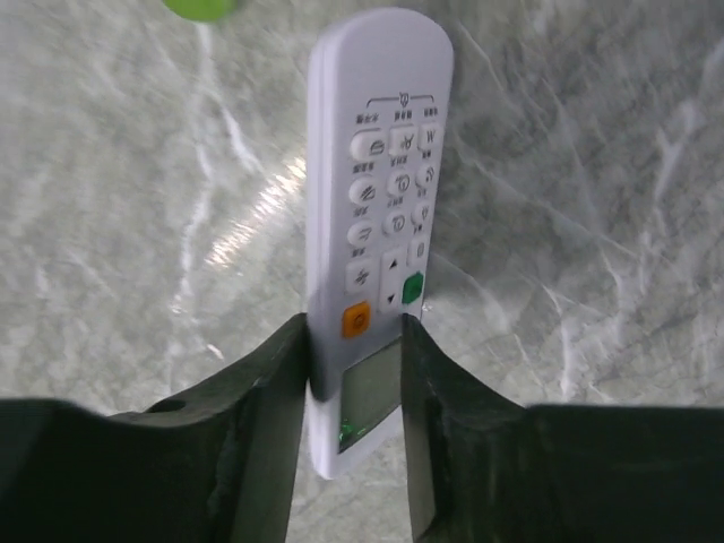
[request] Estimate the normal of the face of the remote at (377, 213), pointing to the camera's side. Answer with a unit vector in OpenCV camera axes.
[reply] (0.67, 0.35, -0.66)
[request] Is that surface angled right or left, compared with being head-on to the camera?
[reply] Right.
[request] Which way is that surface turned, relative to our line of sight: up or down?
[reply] Down.
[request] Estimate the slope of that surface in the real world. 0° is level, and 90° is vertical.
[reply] 55°.
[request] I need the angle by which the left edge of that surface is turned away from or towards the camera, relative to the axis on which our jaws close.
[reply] 43° towards.
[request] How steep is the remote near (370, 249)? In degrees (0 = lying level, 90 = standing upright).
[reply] 3°.
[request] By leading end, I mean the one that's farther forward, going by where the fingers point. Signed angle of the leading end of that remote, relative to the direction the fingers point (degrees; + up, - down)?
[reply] 64
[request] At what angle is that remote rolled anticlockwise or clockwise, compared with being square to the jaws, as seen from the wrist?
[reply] 6° clockwise.
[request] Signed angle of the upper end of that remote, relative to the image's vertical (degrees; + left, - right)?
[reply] -5
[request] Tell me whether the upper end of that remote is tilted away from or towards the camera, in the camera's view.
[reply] Towards.
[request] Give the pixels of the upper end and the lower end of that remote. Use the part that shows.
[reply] (392, 7) and (348, 481)
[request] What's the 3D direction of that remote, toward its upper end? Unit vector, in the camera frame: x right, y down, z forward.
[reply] (0.08, -0.91, -0.41)
